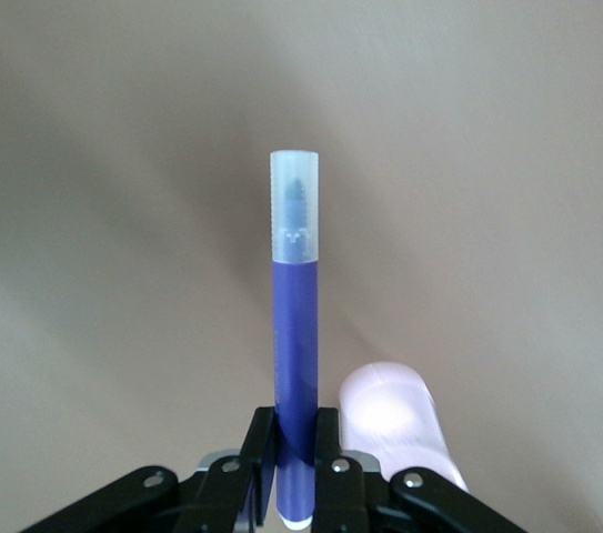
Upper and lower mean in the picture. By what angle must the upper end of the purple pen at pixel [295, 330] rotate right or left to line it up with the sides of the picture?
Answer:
Turn it right by 1 deg.
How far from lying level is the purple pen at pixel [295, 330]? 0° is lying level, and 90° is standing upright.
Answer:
18 deg.
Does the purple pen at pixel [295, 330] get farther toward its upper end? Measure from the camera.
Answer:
Nope.
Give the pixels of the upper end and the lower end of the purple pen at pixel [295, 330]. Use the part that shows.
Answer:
[293, 150] and [298, 530]
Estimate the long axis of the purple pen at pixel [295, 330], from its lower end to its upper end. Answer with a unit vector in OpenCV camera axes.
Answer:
x=-0.01, y=-0.99, z=-0.14
